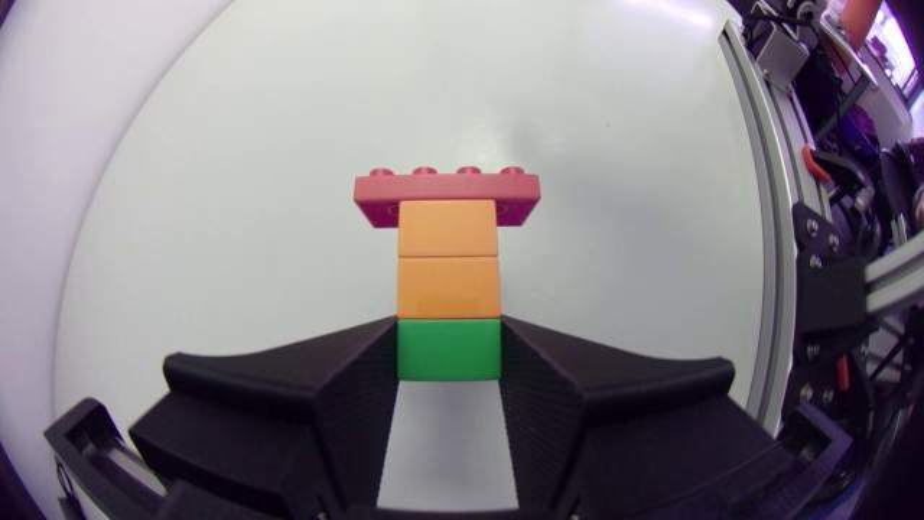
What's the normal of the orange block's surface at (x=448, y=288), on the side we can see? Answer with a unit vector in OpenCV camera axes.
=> (0.03, -0.22, -0.97)
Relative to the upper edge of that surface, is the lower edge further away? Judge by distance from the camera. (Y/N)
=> N
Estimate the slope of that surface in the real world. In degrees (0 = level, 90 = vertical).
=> 7°
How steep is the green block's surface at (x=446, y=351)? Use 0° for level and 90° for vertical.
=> 7°
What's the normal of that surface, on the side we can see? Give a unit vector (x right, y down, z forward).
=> (0.02, -0.20, -0.98)
